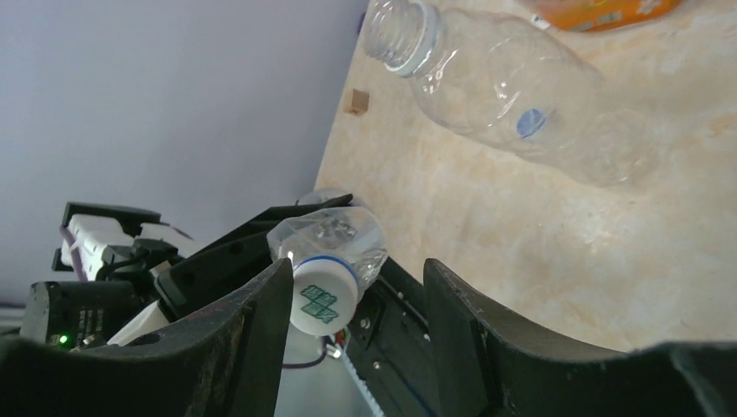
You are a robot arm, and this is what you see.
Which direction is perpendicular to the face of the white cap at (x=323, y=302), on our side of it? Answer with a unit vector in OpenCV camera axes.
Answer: (0.08, 0.20, -0.98)
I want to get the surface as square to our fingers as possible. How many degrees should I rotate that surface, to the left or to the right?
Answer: turn it left by 5 deg
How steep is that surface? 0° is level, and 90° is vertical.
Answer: 67 deg
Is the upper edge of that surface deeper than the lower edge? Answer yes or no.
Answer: no
